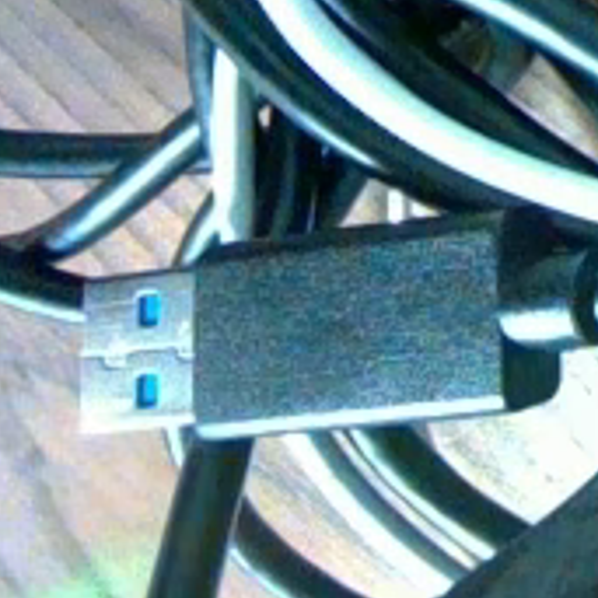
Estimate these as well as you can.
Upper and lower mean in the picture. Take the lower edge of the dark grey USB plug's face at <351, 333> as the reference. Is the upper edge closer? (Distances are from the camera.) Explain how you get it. Normal (right, down, forward): x=-0.65, y=0.14, z=-0.74
Result: yes
